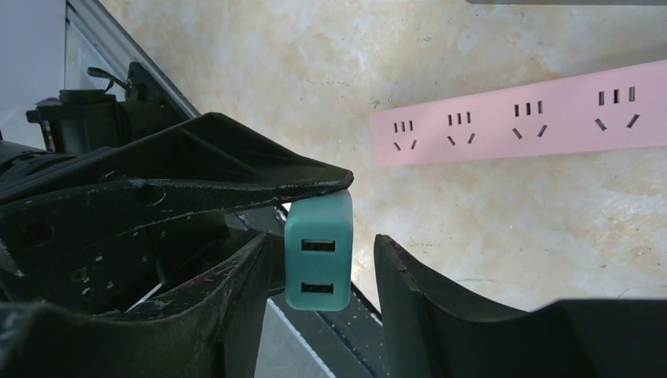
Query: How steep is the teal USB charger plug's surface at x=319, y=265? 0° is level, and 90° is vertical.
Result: 32 degrees
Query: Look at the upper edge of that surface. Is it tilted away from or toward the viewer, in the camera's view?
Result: toward the viewer
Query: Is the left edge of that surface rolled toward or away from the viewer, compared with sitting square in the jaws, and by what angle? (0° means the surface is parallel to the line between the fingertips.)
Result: 2 degrees away from the viewer
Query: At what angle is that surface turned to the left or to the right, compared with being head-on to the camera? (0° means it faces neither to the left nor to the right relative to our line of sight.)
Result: 5 degrees to the left
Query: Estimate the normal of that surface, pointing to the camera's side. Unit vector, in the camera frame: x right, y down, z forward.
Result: [-0.04, 0.28, -0.96]
